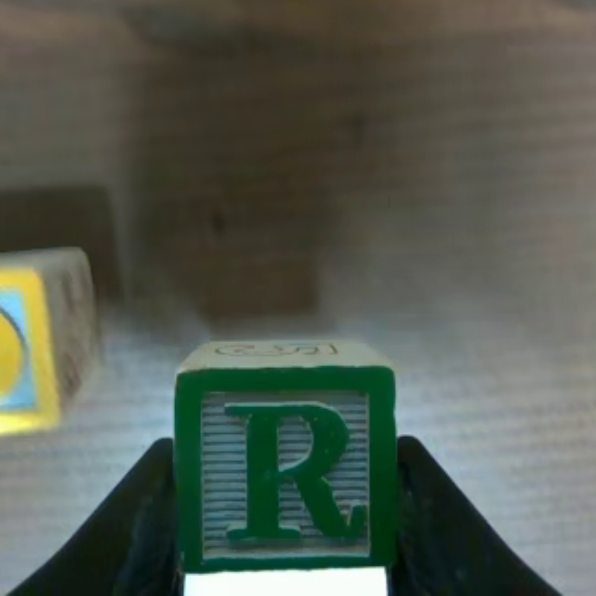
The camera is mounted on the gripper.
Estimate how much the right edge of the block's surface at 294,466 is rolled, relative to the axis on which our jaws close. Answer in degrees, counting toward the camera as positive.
-1
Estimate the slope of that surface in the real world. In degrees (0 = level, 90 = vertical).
11°.
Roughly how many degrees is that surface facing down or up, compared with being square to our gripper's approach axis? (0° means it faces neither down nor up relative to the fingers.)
30° up.
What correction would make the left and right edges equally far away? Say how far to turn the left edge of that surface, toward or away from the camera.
Turn it 3° away from the camera.
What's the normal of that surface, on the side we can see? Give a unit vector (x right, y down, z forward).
x=0.06, y=0.00, z=-1.00
